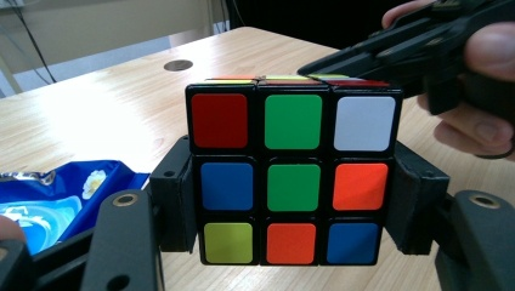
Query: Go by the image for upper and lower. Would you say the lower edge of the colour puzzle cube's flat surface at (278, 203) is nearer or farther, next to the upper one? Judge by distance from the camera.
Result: farther
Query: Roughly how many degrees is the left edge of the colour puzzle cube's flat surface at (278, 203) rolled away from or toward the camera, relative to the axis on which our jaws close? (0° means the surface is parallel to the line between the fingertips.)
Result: away by 3°
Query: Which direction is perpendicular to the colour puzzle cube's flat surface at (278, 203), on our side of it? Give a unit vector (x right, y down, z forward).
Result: x=-0.05, y=0.25, z=-0.97
